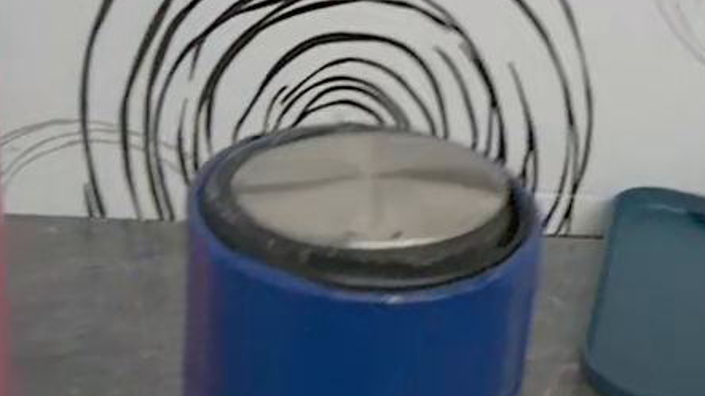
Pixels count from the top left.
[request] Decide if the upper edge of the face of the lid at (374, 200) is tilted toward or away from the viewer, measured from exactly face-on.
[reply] away from the viewer
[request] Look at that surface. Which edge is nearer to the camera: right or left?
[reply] the left edge
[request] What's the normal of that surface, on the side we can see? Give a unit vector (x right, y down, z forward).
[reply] x=0.09, y=-0.87, z=-0.48
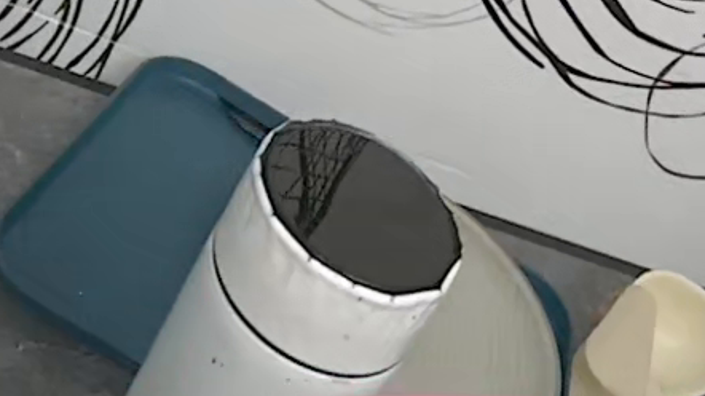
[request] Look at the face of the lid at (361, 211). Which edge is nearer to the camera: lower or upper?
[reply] the lower edge
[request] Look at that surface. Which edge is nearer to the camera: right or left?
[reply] the left edge
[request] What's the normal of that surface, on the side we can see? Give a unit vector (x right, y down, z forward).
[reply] x=0.44, y=-0.68, z=-0.59
